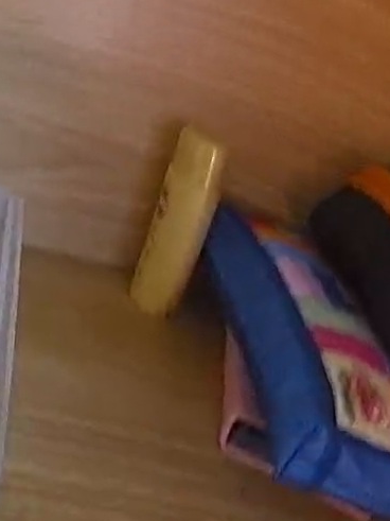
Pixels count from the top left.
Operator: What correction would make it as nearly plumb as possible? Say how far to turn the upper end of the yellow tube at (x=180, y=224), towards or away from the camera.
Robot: 0°
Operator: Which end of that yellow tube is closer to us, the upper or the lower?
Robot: upper
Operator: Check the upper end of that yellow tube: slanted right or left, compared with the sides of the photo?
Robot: right
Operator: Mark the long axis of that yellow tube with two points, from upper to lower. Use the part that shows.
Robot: (x=205, y=131) and (x=151, y=317)
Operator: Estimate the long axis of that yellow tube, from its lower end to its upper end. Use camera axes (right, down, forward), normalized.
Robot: (0.32, -0.88, -0.34)
